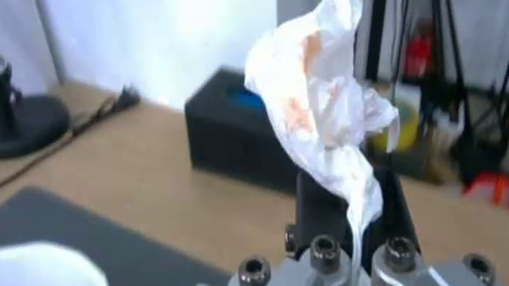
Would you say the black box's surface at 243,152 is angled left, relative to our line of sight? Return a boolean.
true
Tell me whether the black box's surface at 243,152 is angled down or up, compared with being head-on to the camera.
down
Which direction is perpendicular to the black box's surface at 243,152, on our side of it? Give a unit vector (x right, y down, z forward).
(-0.39, 0.55, -0.74)
